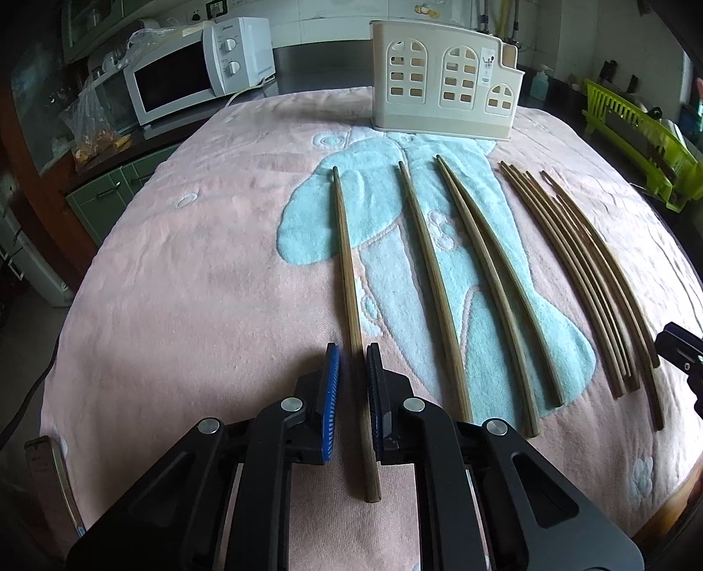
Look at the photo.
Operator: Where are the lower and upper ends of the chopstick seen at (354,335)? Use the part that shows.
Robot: (374,502) and (336,166)
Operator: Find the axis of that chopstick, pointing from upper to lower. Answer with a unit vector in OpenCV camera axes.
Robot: x=0.10, y=0.81, z=-0.57
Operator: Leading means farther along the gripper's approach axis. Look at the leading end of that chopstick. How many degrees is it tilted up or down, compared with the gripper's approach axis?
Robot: up by 39 degrees
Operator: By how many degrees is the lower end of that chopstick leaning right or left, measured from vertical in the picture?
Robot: right by 7 degrees
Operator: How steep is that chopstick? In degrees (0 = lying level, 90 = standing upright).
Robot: 1 degree
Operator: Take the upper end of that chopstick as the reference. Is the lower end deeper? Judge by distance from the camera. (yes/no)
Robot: no
